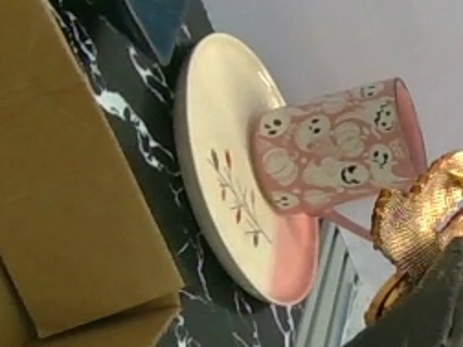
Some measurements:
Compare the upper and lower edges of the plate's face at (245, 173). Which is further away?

upper

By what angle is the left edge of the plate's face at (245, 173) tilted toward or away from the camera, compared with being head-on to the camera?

65 degrees toward

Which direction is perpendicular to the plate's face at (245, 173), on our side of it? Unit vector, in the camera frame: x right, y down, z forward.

[0.87, -0.22, -0.43]

